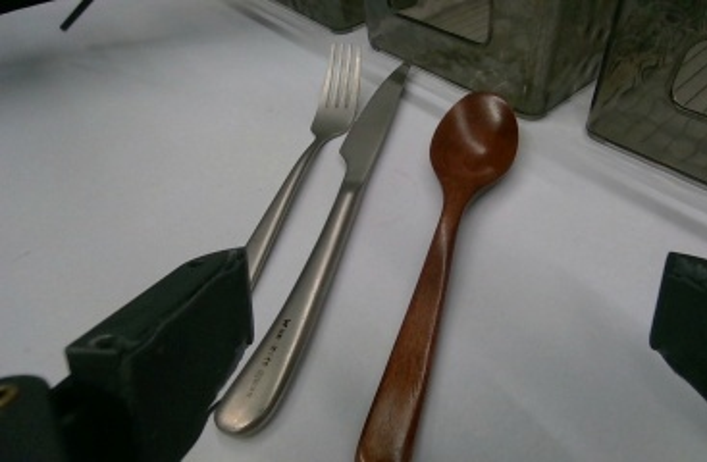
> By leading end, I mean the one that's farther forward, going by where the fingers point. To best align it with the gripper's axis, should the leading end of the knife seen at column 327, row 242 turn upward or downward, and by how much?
Turn it down by 32°.
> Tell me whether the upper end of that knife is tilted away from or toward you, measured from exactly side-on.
Away.
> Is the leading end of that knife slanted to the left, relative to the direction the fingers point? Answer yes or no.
No.
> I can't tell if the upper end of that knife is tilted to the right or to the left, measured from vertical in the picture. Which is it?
Right.
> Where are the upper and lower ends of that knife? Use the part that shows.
column 401, row 61 and column 248, row 439
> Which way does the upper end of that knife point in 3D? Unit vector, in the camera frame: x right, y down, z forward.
[0.27, -0.75, 0.60]
